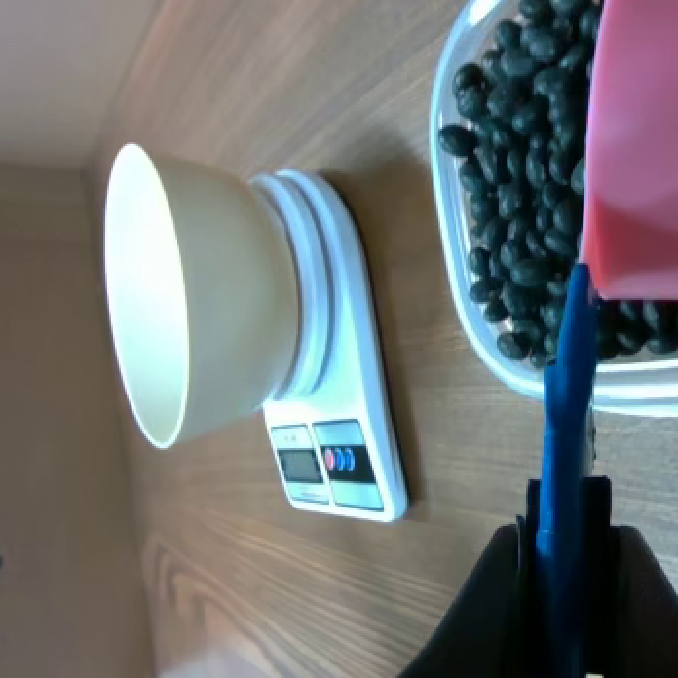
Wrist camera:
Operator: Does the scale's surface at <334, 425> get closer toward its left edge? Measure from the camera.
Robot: No
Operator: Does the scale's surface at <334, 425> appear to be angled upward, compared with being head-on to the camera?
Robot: No
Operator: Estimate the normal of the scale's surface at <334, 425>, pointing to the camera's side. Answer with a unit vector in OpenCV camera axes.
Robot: x=-0.87, y=0.22, z=-0.44
